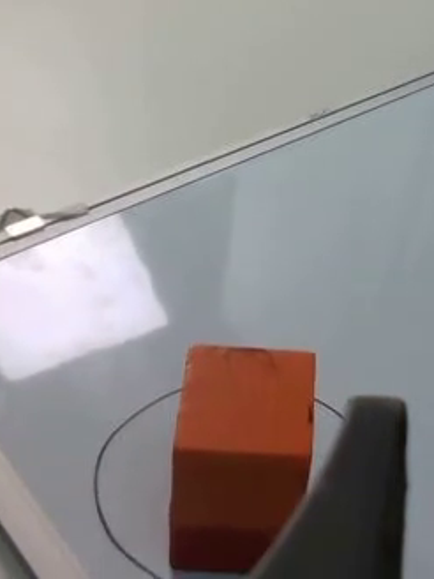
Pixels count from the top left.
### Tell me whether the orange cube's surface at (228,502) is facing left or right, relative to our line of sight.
Left

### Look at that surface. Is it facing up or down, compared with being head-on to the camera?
Down

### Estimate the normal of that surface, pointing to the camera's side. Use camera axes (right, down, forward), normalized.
x=-0.10, y=0.76, z=-0.64

